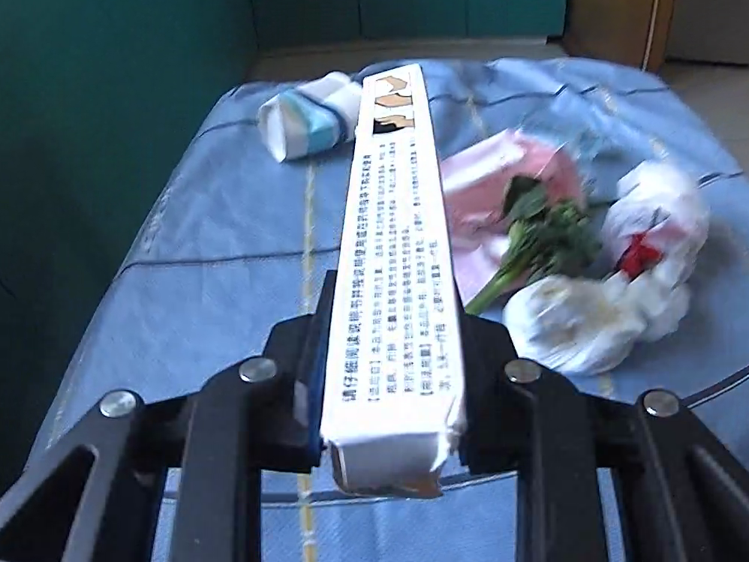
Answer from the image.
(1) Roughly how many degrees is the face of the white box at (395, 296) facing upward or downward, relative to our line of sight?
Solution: up by 40°
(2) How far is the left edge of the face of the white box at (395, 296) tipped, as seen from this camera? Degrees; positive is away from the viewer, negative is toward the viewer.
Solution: 7
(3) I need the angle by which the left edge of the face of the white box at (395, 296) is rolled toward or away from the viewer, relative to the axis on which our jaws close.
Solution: away by 7°
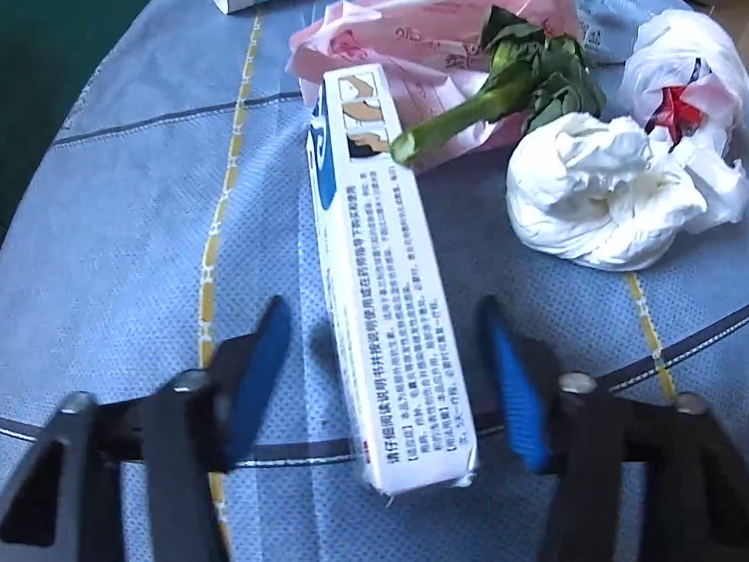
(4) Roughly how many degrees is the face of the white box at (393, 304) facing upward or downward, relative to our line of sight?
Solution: up by 19°
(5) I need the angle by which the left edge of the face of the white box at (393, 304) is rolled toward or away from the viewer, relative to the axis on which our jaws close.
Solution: away by 1°
